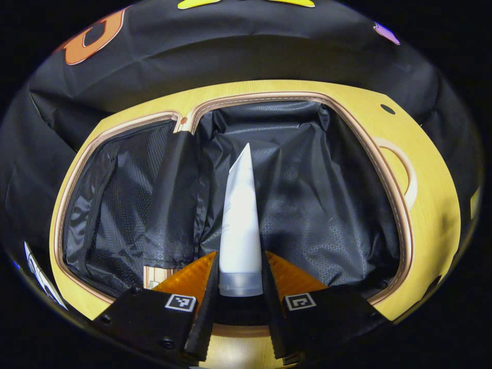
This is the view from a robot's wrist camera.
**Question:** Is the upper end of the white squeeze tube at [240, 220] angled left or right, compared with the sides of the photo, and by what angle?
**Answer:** 0 degrees

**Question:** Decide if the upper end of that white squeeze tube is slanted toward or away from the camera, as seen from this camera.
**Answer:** Away from the camera

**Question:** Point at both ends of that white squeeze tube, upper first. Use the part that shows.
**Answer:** [240, 143] and [240, 296]

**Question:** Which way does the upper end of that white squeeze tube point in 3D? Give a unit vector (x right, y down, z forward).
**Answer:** [-0.02, -0.75, 0.66]

